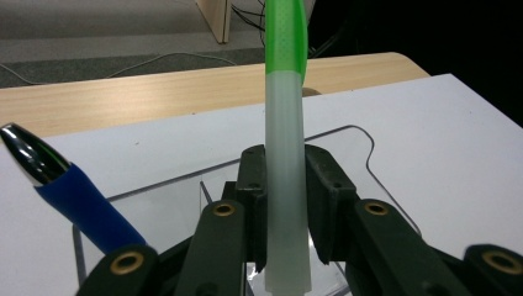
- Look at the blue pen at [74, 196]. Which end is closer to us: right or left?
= the left end
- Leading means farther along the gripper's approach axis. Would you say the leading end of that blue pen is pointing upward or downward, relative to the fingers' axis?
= downward
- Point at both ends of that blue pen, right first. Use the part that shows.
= [134, 254] and [2, 127]
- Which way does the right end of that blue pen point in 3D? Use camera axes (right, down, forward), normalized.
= [0.31, 0.77, 0.55]
